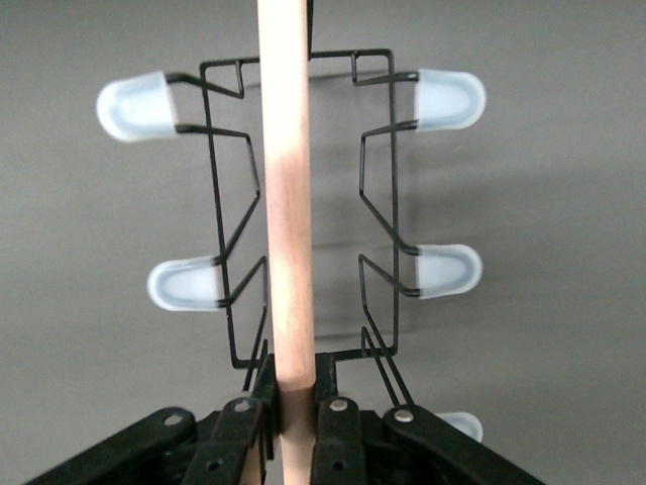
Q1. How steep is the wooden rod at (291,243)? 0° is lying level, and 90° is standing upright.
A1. 1°

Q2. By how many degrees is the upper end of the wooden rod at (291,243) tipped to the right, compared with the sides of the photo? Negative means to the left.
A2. -2

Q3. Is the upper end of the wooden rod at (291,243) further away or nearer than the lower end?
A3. nearer

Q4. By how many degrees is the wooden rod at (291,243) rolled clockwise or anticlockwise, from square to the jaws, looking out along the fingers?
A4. 0°

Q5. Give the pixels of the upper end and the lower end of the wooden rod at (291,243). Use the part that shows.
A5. (282,0) and (300,484)

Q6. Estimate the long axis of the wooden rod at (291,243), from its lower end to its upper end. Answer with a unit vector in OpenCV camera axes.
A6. [-0.02, -0.97, -0.22]

